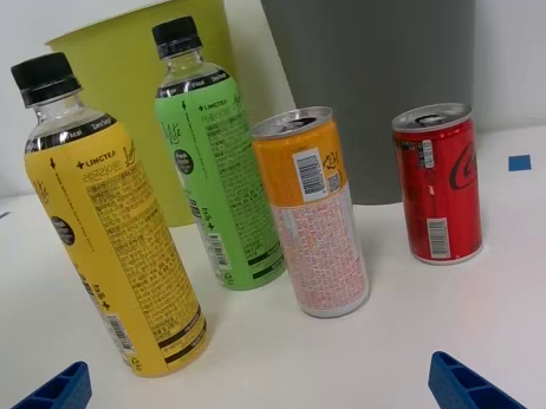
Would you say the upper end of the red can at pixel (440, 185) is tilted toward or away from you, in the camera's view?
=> Toward
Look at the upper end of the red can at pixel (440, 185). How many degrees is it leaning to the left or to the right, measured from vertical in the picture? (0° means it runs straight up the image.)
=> 7° left
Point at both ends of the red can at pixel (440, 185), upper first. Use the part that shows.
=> (431, 105) and (449, 263)
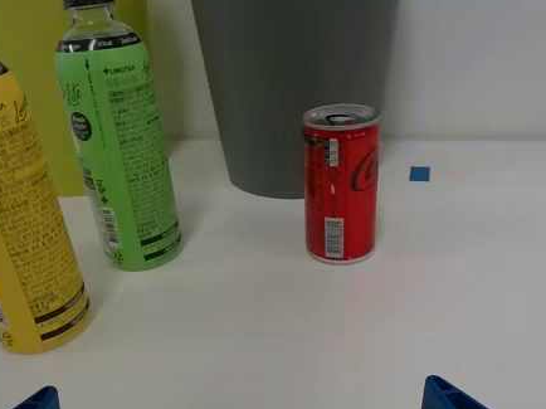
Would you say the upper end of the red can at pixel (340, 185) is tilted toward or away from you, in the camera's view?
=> Toward
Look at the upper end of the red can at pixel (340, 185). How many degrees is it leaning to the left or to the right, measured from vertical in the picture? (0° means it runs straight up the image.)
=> 0°
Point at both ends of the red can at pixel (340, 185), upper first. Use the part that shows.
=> (341, 104) and (340, 263)
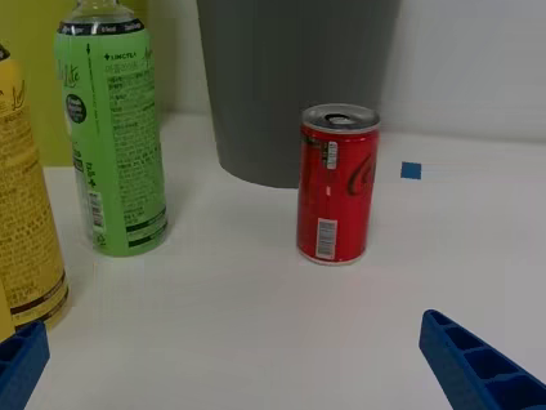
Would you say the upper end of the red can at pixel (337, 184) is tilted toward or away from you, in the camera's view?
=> Toward
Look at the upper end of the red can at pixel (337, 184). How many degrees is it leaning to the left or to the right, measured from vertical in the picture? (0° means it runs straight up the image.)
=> 6° right
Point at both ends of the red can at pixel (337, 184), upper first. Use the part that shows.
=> (345, 105) and (329, 264)
